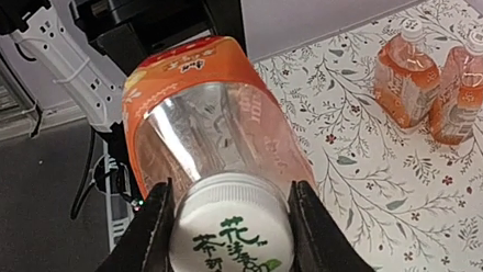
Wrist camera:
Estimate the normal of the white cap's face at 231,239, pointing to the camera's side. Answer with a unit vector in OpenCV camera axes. (0.04, 0.28, -0.96)
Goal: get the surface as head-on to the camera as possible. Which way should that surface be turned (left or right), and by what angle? Turn it left by 1 deg
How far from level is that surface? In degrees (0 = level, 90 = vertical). 52 deg
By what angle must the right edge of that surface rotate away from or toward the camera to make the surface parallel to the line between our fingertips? Turn it toward the camera by 1 deg
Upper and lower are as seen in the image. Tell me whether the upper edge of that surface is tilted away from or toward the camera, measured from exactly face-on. Toward the camera
